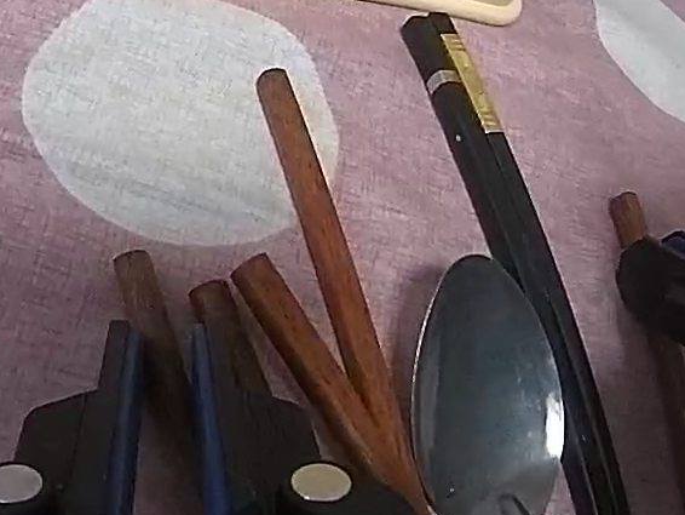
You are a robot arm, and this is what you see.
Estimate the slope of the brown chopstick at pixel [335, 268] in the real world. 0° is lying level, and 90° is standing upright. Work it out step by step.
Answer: Ends: upper [268, 70]; lower [396, 466]
Axis, lower to upper (right, down, forward): x=-0.30, y=-0.89, z=0.35
Up: x=0.39, y=-0.43, z=-0.82
Result: 1°
